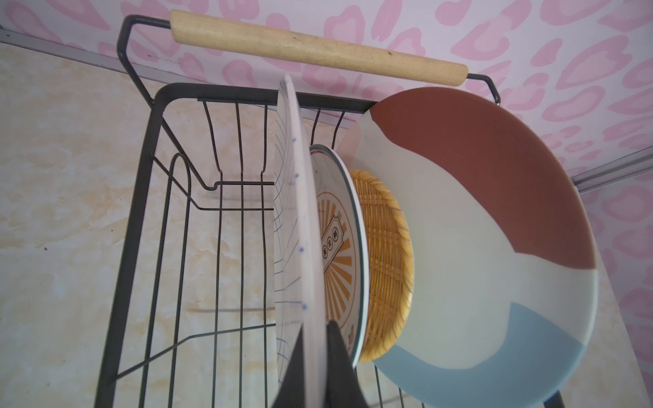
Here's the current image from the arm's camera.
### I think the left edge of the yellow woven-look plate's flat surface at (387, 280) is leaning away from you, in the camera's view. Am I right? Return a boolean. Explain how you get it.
Normal (right, down, forward): x=-0.89, y=-0.14, z=-0.43
Result: true

